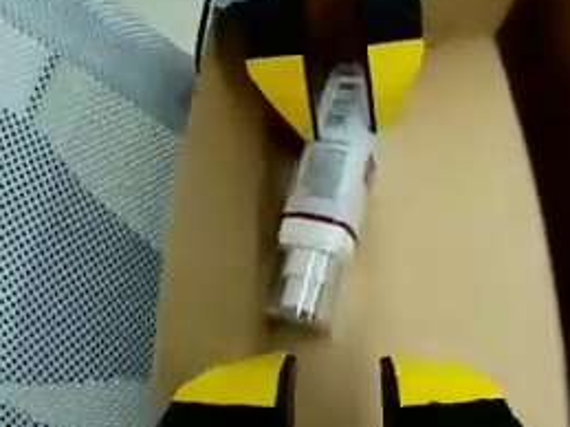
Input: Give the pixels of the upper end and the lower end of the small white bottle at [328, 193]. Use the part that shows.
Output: [359, 60] and [297, 325]
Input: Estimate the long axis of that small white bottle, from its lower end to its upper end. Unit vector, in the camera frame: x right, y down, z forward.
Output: (0.25, -0.94, 0.25)
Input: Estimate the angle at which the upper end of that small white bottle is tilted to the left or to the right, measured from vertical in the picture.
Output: Right by 13 deg.
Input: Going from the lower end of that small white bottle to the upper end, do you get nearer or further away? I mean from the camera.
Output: Further away.
